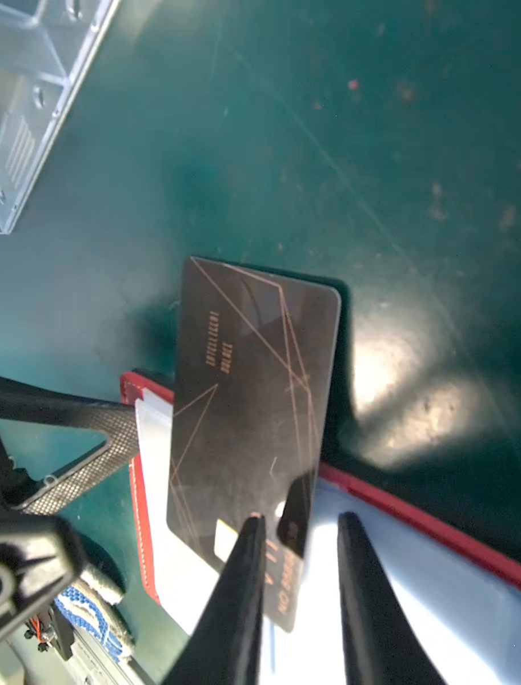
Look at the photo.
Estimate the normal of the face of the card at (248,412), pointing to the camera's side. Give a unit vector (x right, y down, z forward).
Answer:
x=-0.63, y=0.17, z=-0.76
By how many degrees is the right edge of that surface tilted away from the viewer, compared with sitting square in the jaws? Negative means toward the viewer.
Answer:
-34
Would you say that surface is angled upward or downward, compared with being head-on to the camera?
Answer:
Down.
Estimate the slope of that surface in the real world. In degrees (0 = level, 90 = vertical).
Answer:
8°.
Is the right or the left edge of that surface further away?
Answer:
Left.
